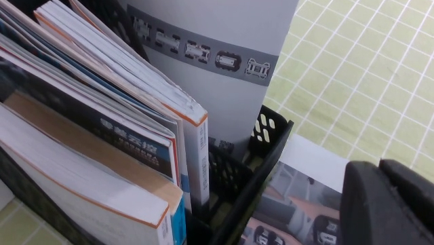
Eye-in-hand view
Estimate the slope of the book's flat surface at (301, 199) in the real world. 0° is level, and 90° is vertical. 0°
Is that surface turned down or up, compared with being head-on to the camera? up
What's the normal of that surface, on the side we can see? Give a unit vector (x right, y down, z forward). [0.04, -0.52, -0.86]
